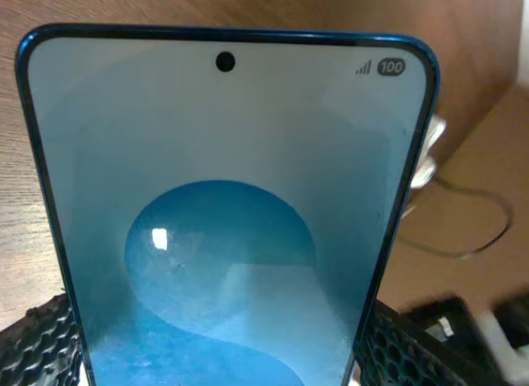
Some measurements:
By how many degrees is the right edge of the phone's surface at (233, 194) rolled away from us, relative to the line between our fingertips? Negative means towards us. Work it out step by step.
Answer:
Normal (right, down, forward): x=0.11, y=0.49, z=-0.87
Line between the fingertips: x=0.99, y=0.01, z=0.11
Result: 1
